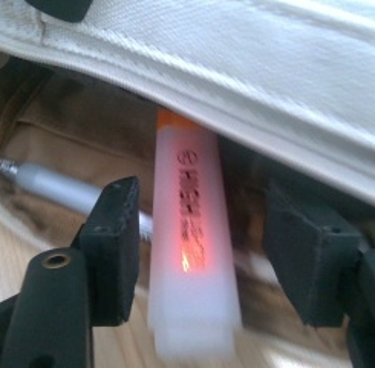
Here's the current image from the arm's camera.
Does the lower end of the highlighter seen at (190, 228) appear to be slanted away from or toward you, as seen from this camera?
Toward.

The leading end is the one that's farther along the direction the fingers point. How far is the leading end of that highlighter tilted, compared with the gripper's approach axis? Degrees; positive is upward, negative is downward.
39

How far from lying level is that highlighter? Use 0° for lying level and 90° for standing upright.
4°.

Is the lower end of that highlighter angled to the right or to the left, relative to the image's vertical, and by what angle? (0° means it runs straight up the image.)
Right by 2°.

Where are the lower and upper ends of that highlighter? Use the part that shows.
(193, 359) and (186, 108)

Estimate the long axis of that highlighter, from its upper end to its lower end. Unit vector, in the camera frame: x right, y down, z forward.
[0.02, 0.84, -0.54]

